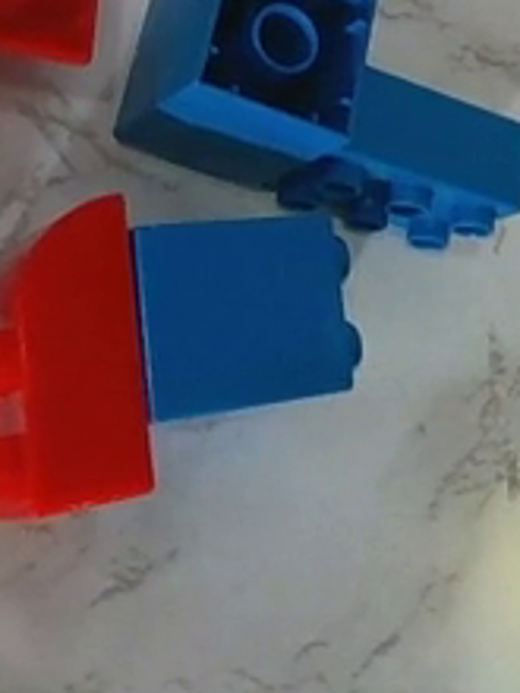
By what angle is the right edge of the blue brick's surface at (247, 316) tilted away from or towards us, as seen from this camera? 27 degrees away from us.
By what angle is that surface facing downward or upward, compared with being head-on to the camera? 8 degrees upward.
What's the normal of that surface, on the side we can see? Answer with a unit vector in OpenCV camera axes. x=0.45, y=-0.10, z=-0.88
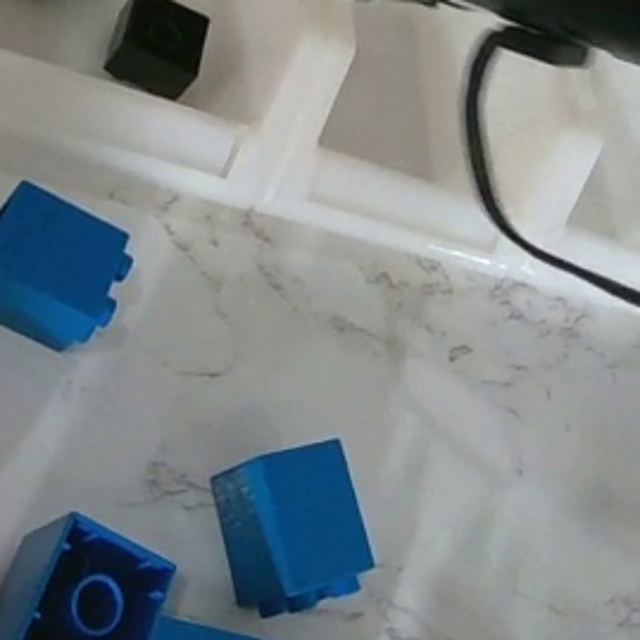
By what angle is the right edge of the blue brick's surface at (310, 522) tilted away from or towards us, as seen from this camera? 31 degrees away from us.
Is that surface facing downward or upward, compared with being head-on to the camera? Upward.
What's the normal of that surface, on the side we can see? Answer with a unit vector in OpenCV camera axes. x=0.52, y=-0.31, z=-0.79
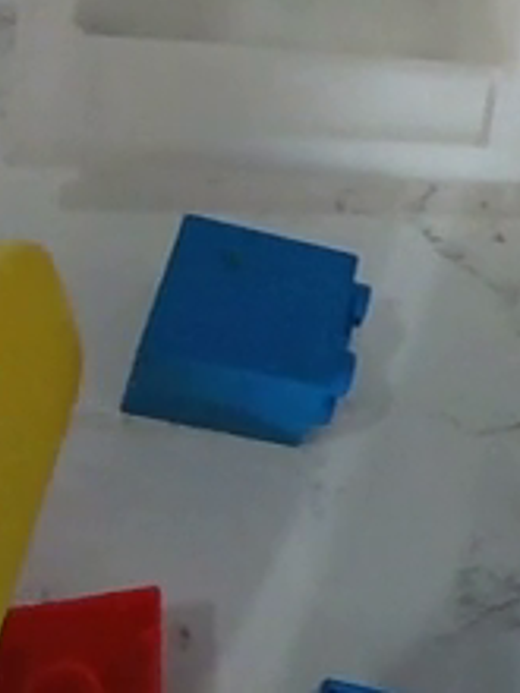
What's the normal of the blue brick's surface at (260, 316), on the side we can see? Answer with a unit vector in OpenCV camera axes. x=0.15, y=-0.38, z=-0.91
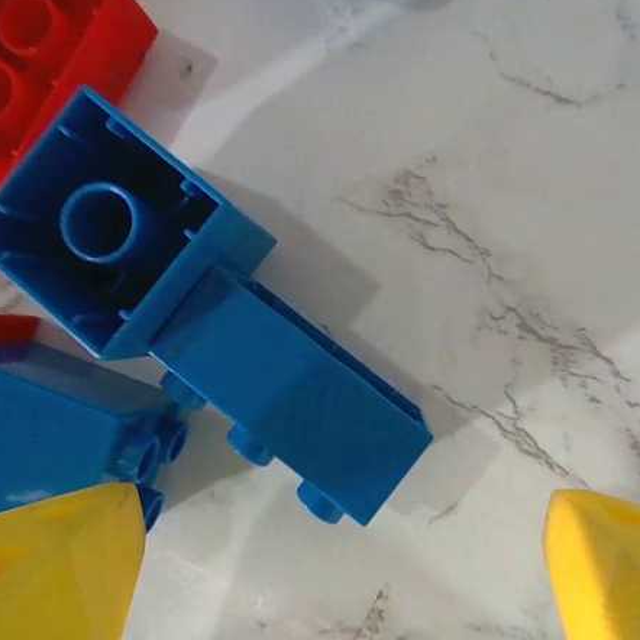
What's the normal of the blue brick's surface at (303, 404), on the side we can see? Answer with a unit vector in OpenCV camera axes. x=-0.10, y=-0.02, z=-0.99
